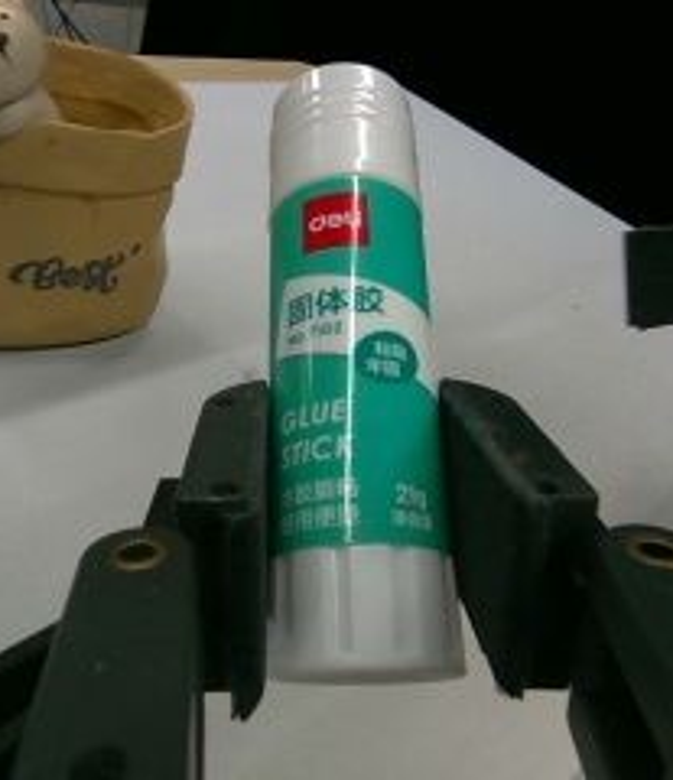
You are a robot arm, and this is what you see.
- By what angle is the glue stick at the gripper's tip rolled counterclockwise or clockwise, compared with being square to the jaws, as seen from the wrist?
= 0 degrees
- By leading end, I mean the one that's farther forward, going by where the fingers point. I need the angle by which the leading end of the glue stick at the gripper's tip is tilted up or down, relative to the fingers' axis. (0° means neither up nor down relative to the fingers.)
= 49 degrees up
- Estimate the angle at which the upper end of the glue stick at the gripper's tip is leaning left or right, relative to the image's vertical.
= 2 degrees left
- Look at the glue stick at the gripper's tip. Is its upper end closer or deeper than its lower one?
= deeper
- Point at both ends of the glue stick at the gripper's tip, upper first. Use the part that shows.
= (343, 62) and (361, 681)
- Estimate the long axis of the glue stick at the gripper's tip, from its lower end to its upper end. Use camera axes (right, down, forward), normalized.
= (-0.02, -0.92, 0.40)
